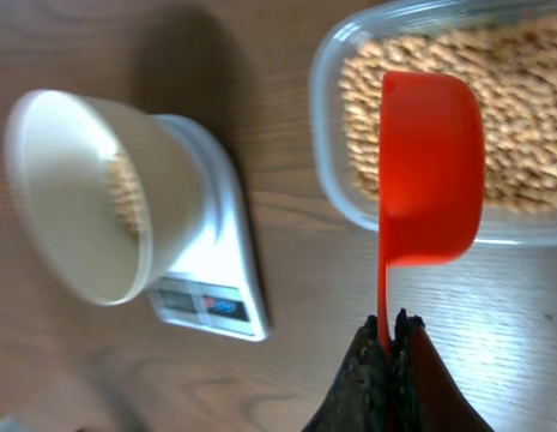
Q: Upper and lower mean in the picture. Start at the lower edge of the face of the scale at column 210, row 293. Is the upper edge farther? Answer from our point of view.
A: no
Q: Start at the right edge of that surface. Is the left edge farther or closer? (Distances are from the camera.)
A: farther
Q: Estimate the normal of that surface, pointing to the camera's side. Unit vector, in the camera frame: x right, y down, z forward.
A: (-0.61, 0.36, -0.71)
